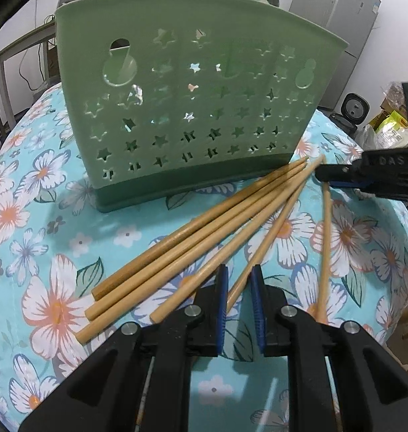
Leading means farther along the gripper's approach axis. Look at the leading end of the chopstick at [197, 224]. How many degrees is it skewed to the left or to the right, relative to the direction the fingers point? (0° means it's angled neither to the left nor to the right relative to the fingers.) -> right by 48 degrees
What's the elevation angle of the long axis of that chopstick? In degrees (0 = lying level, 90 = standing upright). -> 1 degree
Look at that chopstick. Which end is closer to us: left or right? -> left
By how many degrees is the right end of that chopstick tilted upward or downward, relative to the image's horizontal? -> up by 33 degrees
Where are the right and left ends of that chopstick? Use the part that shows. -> [306, 156] and [92, 296]
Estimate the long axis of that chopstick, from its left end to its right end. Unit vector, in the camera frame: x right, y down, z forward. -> x=0.77, y=-0.48, z=0.43
